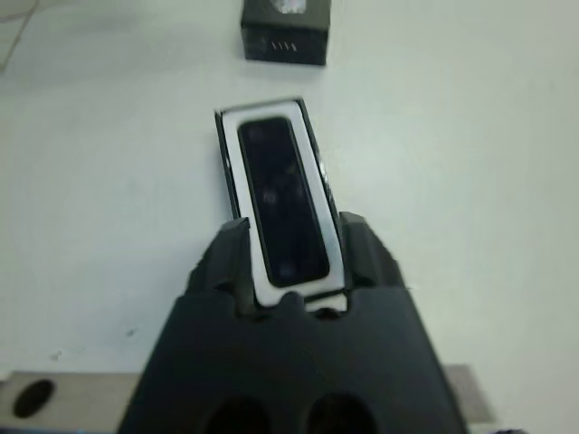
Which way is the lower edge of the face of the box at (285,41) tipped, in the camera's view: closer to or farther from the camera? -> Farther from the camera.
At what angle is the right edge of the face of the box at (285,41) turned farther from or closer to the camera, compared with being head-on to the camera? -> Closer to the camera by 6 degrees.
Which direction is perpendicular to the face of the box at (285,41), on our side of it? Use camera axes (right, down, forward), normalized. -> [-0.08, 0.91, -0.42]
